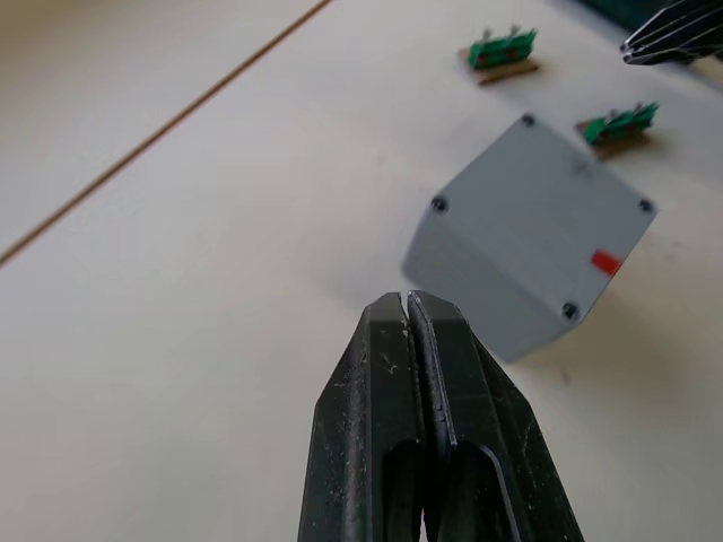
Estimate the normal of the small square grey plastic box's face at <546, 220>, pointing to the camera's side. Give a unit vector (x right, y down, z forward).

x=0.12, y=-0.45, z=-0.88

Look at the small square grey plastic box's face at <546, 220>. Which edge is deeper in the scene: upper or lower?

upper

